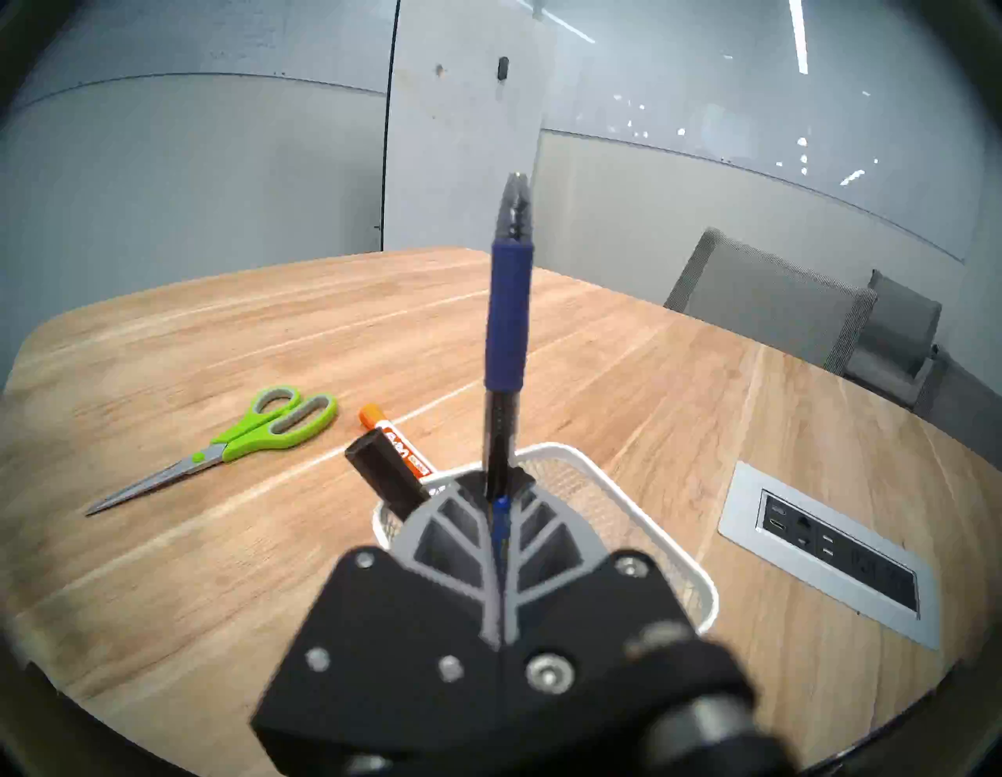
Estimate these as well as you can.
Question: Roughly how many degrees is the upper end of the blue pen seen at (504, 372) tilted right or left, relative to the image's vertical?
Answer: 4° right

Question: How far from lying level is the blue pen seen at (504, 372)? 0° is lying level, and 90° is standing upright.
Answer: 76°

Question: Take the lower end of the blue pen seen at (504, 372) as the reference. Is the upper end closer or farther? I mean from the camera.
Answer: closer

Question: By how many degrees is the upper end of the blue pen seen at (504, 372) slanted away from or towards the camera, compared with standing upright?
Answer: 11° away from the camera

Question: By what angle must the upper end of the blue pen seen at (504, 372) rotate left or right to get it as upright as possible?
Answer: turn it 7° right

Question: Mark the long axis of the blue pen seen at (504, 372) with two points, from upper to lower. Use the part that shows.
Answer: (516, 172) and (492, 568)

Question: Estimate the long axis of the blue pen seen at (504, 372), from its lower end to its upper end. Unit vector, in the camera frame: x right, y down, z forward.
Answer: x=0.06, y=-0.94, z=-0.34

